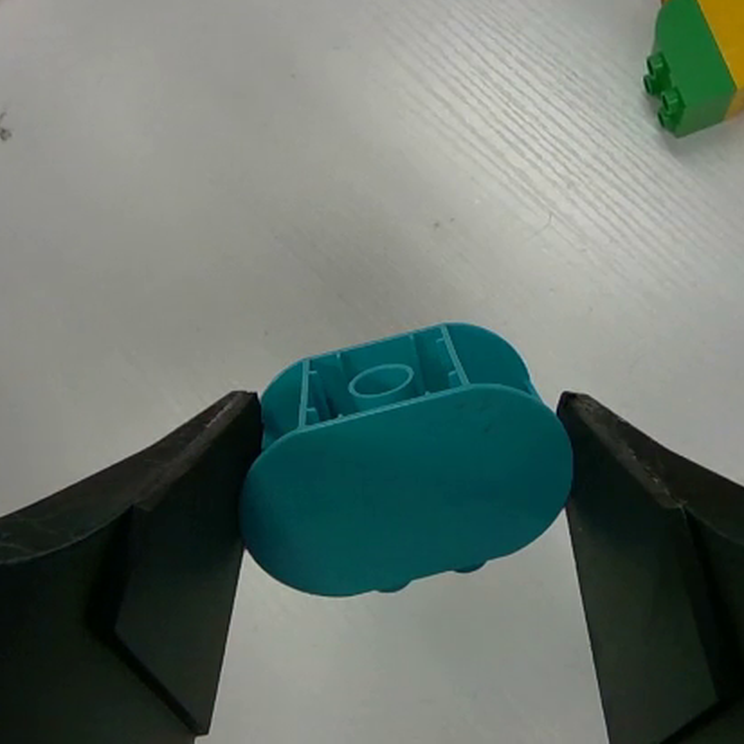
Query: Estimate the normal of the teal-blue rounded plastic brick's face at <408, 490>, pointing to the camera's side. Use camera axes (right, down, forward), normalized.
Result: (0.06, 0.38, -0.92)
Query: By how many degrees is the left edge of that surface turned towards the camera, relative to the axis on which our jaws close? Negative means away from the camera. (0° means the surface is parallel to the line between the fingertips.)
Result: 7
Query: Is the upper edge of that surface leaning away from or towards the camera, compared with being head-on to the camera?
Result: Towards
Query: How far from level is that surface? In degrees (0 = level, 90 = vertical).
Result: 32°
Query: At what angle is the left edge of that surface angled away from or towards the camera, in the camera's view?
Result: Towards by 7°
